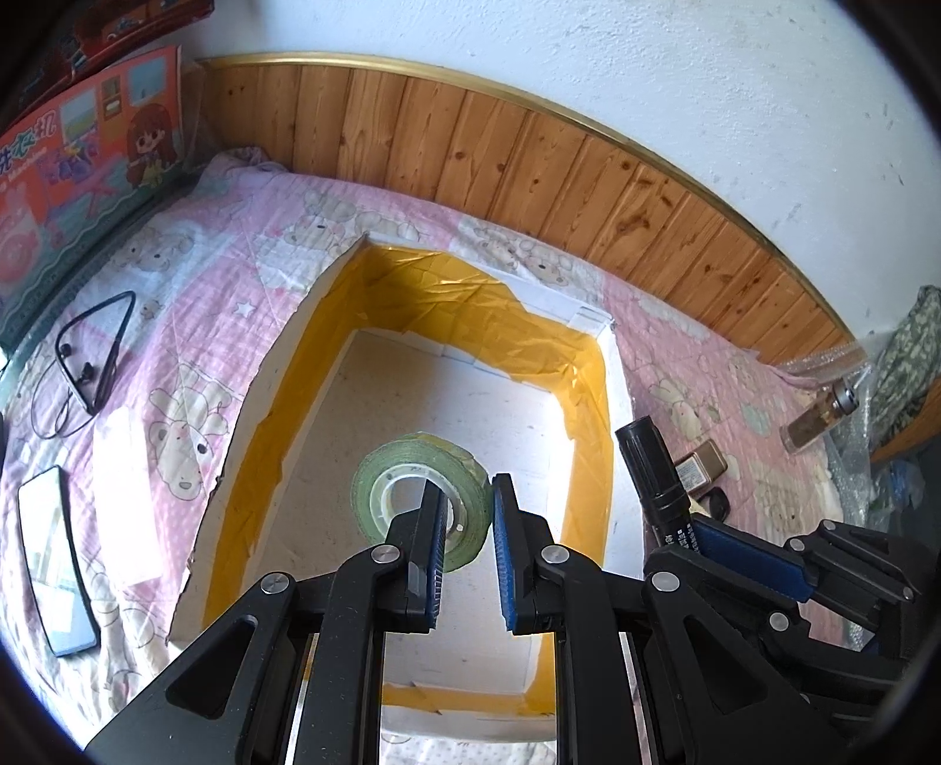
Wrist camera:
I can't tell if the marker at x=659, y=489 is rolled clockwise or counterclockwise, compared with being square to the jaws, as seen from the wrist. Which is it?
Counterclockwise.
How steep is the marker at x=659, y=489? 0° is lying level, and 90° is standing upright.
12 deg.
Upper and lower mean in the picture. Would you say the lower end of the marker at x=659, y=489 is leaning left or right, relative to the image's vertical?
Right.
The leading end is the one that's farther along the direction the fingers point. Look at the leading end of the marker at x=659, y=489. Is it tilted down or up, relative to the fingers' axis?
Up.
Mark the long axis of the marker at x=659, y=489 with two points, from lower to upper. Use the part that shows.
x=680, y=558 and x=633, y=421
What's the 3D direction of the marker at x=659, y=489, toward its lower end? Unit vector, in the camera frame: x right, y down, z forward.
(0.36, 0.90, -0.24)
